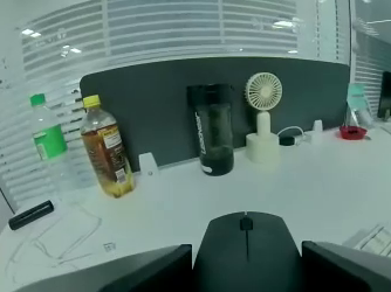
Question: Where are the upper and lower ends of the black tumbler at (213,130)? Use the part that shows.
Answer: (207,83) and (220,175)

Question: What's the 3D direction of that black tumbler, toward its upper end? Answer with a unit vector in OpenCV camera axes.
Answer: x=-0.18, y=-0.91, z=-0.36

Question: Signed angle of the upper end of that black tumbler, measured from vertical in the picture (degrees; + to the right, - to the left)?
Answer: -8

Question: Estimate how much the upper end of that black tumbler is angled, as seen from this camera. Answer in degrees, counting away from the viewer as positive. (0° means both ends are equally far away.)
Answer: -19

